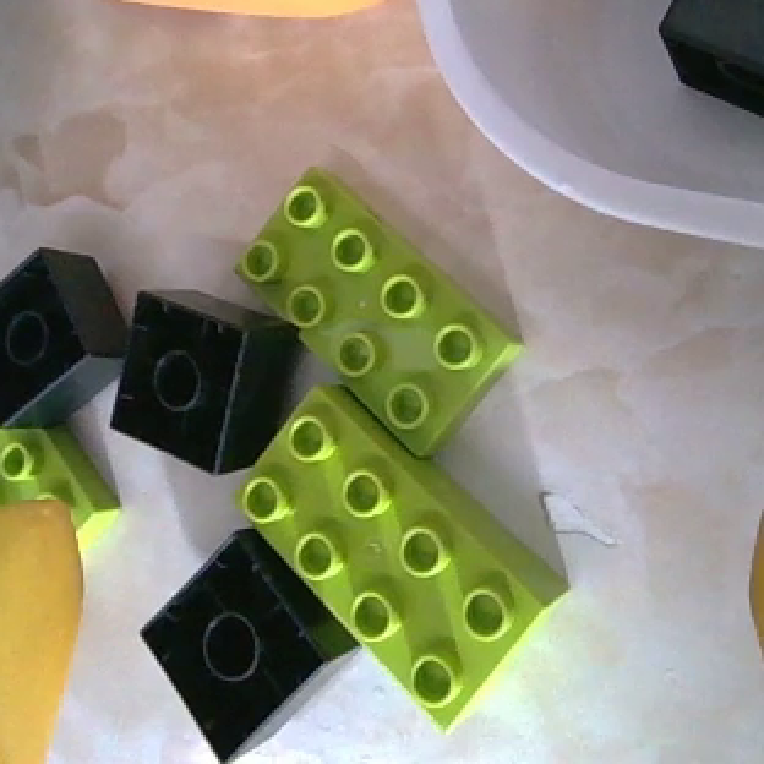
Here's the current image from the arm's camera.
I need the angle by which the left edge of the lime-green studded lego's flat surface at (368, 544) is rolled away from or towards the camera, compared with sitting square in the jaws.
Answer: Away from the camera by 20°.
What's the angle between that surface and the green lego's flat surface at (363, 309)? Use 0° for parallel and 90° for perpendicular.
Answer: 3°.
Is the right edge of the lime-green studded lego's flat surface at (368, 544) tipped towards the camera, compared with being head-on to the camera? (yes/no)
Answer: Yes.
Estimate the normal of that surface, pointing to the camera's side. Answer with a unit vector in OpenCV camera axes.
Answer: (-0.37, -0.07, -0.93)
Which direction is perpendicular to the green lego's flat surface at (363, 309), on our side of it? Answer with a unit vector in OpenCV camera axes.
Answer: (-0.40, -0.03, -0.92)
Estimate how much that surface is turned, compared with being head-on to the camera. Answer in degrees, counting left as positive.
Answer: 25
